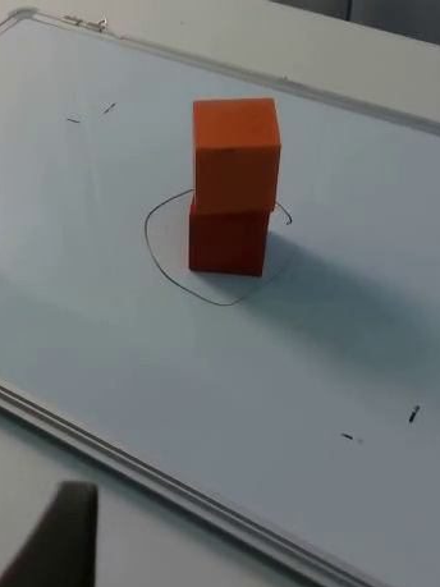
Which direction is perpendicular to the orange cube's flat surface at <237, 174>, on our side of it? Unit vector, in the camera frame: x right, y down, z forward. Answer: x=-0.02, y=0.70, z=-0.72
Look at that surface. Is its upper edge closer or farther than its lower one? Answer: Closer.
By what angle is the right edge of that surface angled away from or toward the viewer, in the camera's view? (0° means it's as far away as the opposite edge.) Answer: 0 degrees.
